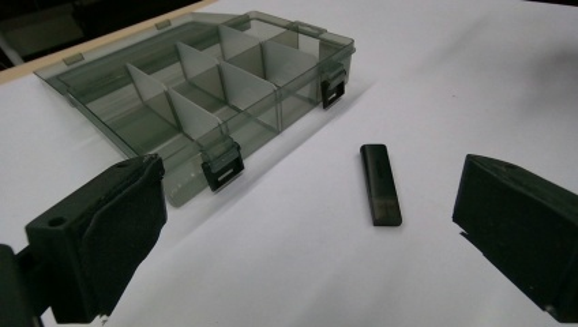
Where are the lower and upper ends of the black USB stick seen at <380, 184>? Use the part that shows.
<388, 226> and <372, 143>
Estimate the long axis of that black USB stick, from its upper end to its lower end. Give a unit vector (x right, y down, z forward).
[-0.05, 0.75, -0.66]
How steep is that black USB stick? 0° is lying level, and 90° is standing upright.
2 deg
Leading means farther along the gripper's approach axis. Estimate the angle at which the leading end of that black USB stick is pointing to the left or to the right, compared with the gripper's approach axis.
3 deg right
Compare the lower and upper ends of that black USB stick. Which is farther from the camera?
upper
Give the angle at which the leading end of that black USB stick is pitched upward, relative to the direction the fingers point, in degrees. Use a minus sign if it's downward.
31
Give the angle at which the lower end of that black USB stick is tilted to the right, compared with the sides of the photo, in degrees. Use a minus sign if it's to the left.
11
